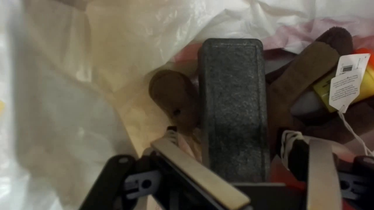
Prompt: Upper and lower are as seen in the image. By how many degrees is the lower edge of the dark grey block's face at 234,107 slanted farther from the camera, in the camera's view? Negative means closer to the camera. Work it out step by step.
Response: Normal (right, down, forward): (0.05, -0.10, -0.99)
Result: -5

